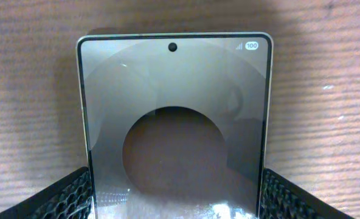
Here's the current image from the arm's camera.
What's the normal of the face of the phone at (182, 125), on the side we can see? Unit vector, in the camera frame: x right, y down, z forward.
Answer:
x=0.05, y=0.22, z=-0.98
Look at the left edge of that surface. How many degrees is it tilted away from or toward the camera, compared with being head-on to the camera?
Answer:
4 deg toward
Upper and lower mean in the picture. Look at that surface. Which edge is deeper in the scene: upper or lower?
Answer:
lower
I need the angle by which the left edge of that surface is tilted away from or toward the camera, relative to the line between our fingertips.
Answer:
2 deg toward
